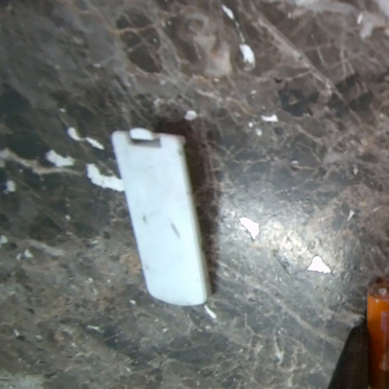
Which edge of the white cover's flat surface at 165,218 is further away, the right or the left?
The left edge
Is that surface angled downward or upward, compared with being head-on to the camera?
Downward
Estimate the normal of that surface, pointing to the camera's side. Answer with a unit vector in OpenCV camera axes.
(-0.64, 0.31, -0.70)
